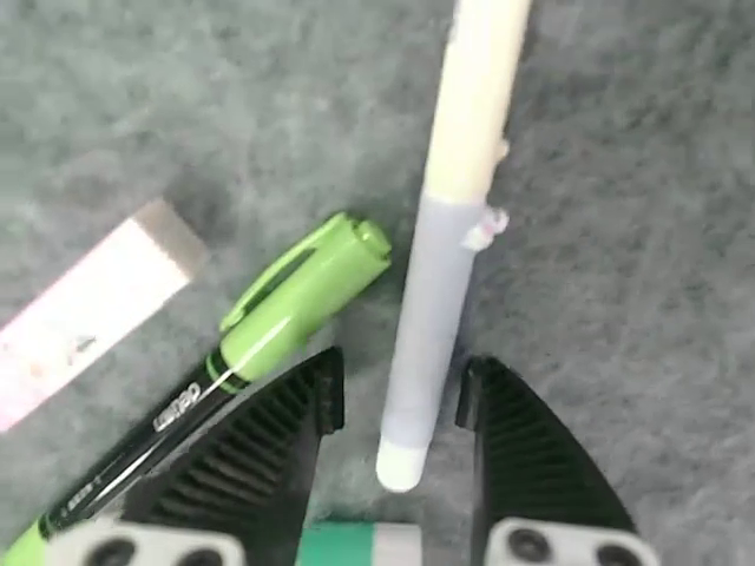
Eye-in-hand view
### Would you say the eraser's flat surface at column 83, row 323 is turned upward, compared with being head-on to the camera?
no

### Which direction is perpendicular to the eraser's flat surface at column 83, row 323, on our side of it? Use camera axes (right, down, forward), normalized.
[-0.05, 0.38, -0.93]

